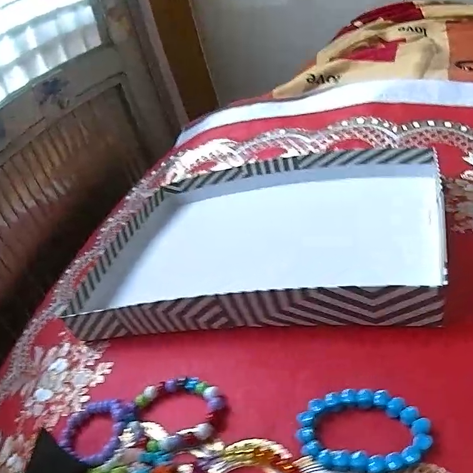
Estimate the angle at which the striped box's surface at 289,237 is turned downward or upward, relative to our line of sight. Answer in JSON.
{"direction": "up", "degrees": 56}

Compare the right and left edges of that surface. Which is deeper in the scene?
The left edge.

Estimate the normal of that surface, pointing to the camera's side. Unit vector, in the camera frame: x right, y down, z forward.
[-0.35, -0.80, -0.49]

